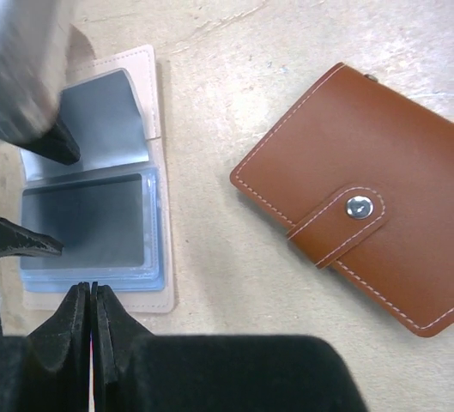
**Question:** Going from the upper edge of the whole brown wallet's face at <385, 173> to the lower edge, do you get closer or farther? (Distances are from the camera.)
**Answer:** Closer.

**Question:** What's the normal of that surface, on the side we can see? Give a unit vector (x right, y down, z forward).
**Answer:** [-0.15, -0.12, -0.98]

